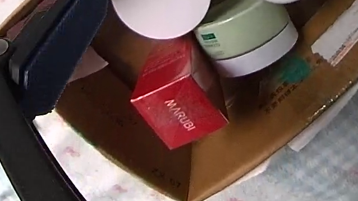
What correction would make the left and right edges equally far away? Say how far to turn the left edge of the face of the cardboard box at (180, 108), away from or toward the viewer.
turn it 1 degree toward the viewer

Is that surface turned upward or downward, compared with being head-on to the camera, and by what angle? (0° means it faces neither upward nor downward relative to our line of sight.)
29 degrees down

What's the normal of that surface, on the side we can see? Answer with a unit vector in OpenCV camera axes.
(-0.02, 0.47, -0.88)

